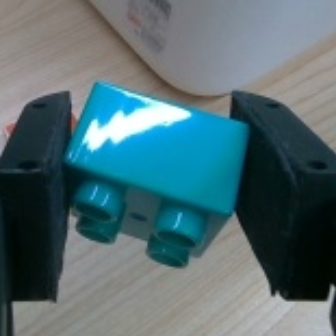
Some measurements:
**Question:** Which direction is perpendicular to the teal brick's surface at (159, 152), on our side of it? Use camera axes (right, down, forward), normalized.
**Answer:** [0.19, -0.32, -0.93]

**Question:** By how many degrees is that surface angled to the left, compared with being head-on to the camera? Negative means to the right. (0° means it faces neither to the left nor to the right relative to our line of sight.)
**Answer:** -10

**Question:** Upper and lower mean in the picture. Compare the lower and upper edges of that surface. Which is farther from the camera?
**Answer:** upper

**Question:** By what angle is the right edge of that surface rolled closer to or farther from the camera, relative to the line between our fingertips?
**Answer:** farther by 4 degrees

